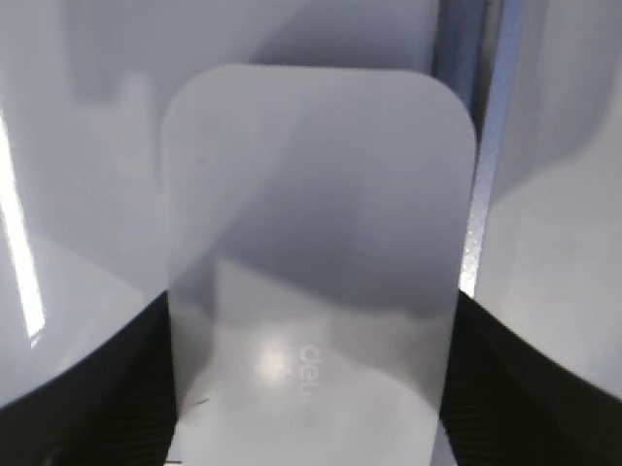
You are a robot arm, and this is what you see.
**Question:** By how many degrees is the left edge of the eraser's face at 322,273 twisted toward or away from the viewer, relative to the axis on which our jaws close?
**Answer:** away by 2 degrees

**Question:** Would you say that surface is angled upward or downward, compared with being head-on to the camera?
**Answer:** down

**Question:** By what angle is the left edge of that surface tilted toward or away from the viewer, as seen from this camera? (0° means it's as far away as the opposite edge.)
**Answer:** toward by 1 degree

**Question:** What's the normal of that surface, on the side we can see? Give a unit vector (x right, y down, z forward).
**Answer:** (0.00, 0.31, -0.95)

